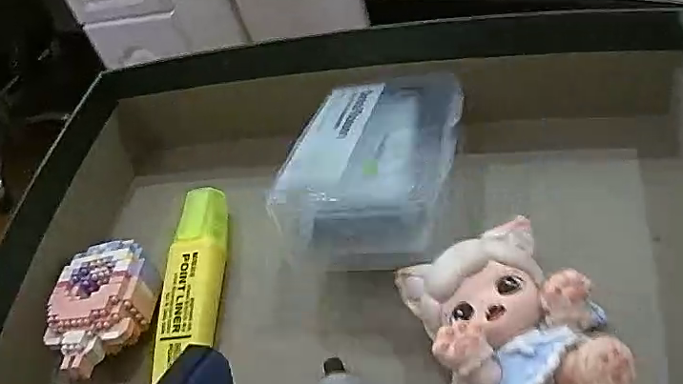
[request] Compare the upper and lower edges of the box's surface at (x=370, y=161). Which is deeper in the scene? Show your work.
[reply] Normal (right, down, forward): (-0.27, -0.62, -0.74)
Result: The upper edge.
